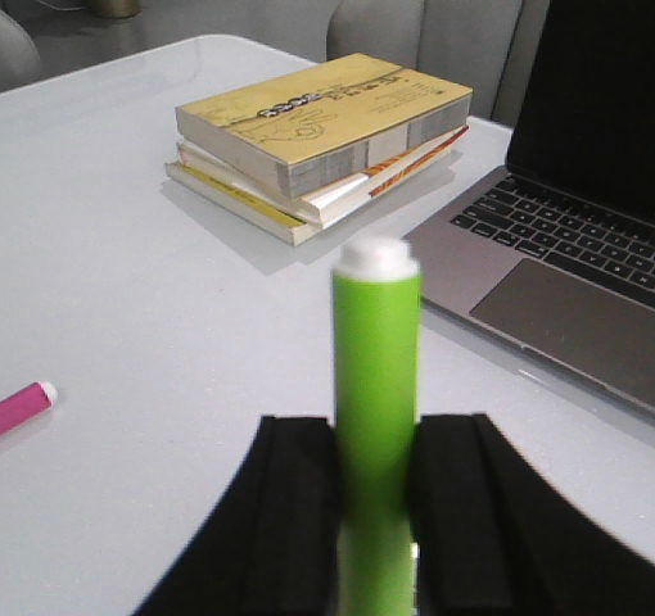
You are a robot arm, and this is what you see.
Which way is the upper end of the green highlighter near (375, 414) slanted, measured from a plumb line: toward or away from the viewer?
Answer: Away
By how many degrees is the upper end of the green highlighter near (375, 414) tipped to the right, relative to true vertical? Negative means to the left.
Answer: -3
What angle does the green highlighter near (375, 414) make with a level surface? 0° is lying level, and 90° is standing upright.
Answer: 70°
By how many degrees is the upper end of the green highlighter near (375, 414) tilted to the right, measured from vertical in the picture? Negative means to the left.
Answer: 0
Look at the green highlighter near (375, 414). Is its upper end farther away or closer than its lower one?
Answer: Closer
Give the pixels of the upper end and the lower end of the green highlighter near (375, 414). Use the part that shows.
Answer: (375, 236) and (375, 615)
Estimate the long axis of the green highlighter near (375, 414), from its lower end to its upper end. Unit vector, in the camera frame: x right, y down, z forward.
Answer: x=-0.03, y=-0.93, z=-0.36
